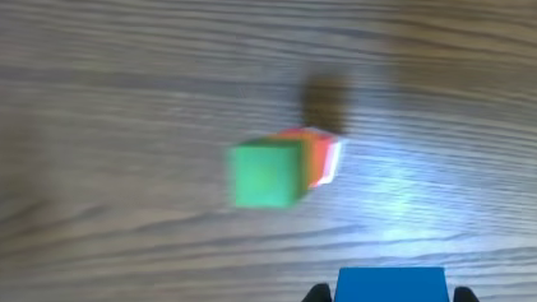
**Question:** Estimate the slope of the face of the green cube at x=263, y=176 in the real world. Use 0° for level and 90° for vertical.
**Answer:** 4°

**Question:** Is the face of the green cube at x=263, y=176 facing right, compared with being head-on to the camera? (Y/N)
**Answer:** N

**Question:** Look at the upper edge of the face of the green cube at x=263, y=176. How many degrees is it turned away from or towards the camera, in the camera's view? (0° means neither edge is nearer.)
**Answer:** Towards by 10°

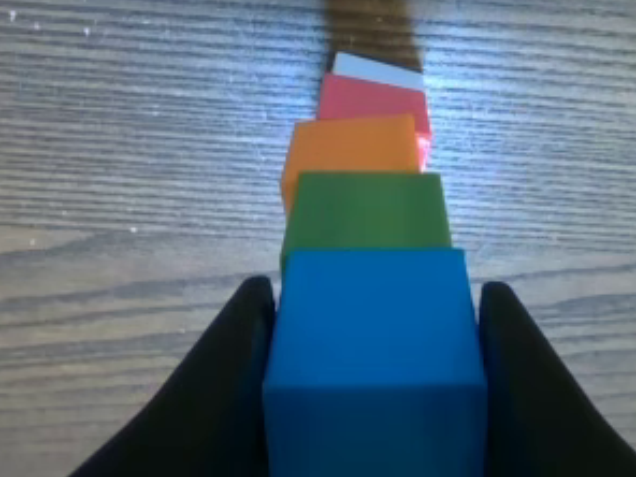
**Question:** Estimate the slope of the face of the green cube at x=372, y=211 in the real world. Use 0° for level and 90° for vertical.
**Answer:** 83°

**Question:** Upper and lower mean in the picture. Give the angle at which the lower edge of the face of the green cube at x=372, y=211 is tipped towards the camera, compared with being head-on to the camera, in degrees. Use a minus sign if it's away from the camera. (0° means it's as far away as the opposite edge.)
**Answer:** 52

